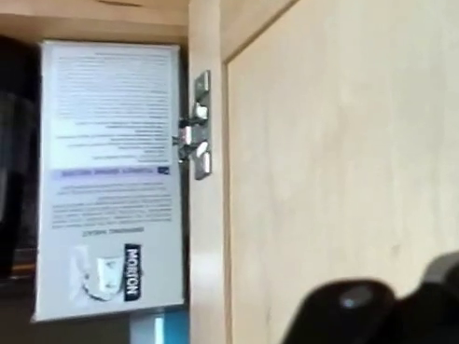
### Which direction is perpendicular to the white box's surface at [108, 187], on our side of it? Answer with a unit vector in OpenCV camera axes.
(-0.01, -0.21, -0.98)

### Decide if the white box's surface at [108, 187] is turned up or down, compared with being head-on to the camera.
Up.

